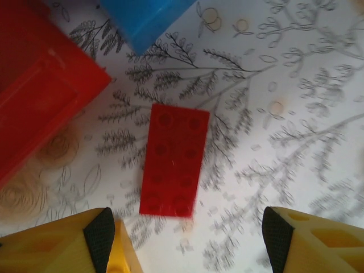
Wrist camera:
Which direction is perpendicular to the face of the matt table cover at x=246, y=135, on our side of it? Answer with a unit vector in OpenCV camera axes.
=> (0.07, 0.15, -0.99)
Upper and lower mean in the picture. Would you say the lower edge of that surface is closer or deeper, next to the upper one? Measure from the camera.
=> Deeper
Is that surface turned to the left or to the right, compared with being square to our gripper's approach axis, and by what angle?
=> 6° right
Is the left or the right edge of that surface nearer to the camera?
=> Left
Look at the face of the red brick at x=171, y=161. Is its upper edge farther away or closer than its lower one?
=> Closer
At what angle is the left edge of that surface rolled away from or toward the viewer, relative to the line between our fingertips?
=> 3° toward
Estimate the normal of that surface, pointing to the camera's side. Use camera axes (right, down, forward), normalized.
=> (0.03, 0.16, -0.99)
